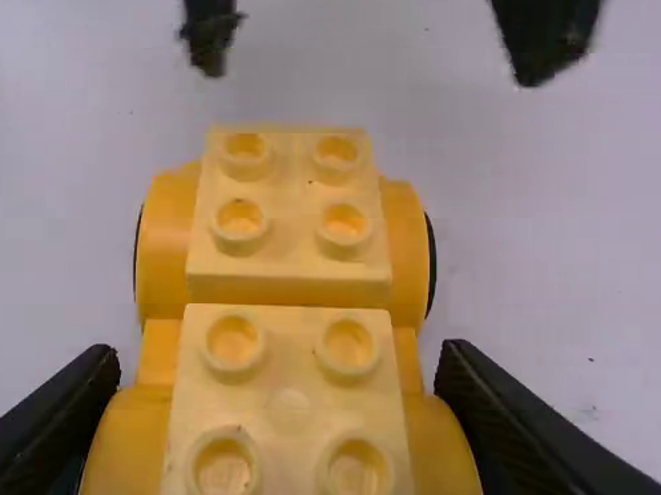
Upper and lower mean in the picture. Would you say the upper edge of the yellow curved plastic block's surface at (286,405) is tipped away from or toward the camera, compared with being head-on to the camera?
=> Away.
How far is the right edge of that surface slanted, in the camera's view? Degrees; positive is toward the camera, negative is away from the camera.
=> -5
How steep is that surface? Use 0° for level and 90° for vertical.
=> 1 degree.
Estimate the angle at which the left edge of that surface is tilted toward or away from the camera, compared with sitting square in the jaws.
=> 5 degrees toward.
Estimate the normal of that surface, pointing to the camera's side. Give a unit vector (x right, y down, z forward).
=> x=0.14, y=-0.56, z=-0.82
